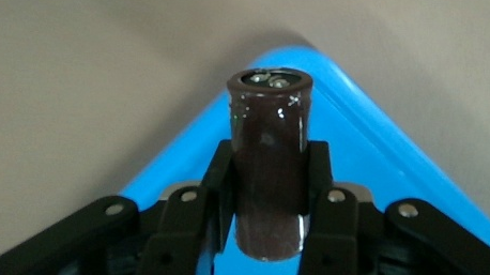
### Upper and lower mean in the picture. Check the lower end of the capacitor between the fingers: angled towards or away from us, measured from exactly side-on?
away from us

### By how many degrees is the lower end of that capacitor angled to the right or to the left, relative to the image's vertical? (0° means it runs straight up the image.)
to the left by 2°

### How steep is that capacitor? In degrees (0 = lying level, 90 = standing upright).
0°

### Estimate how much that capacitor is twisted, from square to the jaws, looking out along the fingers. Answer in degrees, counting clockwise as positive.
3

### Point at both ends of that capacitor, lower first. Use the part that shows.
(268,261) and (274,67)

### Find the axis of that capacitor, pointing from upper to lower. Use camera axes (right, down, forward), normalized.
(-0.01, 0.91, 0.41)

